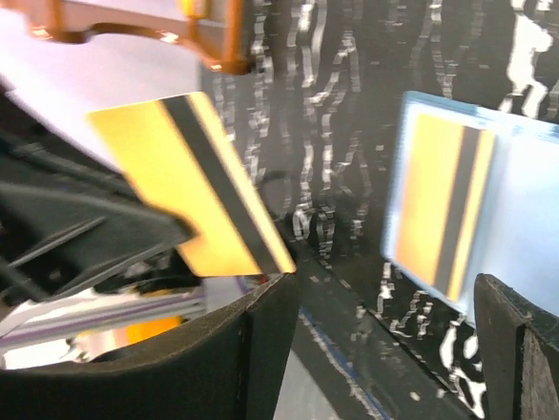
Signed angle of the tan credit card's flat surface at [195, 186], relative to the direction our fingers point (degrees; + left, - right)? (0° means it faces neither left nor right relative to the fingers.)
11

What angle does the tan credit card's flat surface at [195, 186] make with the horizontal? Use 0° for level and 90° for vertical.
48°

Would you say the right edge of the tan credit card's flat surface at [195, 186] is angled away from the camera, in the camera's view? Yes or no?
no

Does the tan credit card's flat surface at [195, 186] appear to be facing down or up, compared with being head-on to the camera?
down

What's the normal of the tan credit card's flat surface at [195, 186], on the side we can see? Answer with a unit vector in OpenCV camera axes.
x=-0.39, y=0.58, z=-0.72

